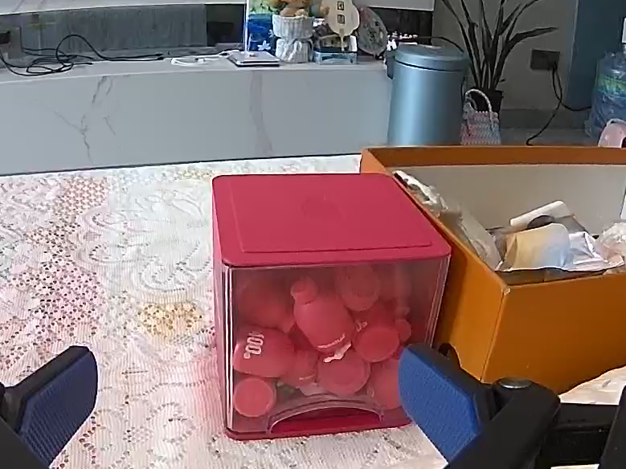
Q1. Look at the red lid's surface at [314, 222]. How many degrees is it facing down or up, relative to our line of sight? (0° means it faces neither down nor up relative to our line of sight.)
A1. Up by 64 degrees

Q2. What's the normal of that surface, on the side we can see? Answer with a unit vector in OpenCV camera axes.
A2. (0.06, -0.89, -0.45)

